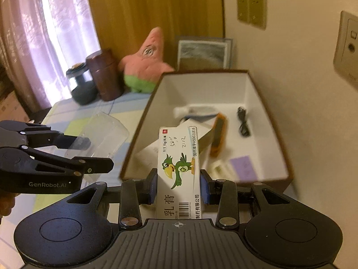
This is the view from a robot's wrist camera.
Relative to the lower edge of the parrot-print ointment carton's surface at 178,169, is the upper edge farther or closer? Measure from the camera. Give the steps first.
Normal (right, down, forward): (-0.04, -0.53, -0.85)
Result: Farther
